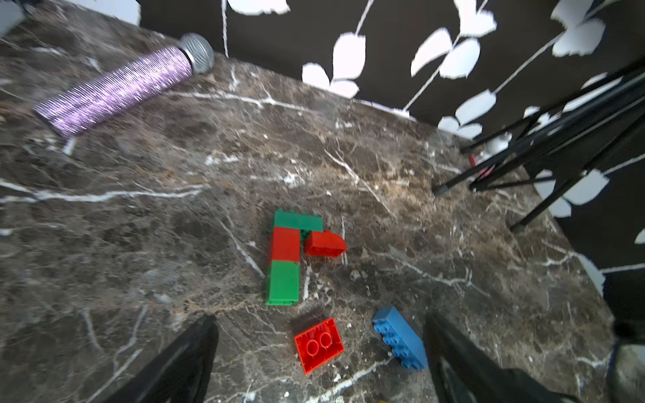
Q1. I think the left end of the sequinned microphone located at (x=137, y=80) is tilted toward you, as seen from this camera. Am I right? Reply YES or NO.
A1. YES

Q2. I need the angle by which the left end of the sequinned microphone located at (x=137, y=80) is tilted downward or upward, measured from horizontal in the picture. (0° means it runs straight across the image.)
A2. 26 degrees downward

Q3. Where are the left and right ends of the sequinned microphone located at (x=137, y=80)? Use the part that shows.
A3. (x=48, y=125) and (x=210, y=45)

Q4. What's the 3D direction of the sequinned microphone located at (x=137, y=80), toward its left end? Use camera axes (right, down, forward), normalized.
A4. [-0.44, 0.70, -0.57]

